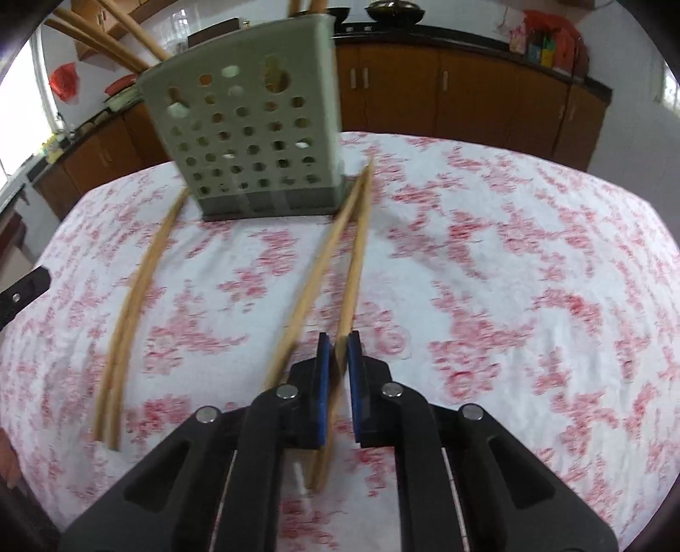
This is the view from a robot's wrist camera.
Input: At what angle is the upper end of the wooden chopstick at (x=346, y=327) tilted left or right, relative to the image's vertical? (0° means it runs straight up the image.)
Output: right by 9 deg
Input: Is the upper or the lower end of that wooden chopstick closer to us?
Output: the lower end
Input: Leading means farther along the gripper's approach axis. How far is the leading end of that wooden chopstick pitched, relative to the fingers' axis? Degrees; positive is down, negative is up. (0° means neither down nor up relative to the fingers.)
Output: -40
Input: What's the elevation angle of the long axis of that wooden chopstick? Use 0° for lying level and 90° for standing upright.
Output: 1 deg
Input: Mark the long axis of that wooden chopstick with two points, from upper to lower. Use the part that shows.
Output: (x=371, y=160) and (x=316, y=490)
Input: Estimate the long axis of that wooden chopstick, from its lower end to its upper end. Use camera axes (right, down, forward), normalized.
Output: (0.16, -0.80, 0.58)
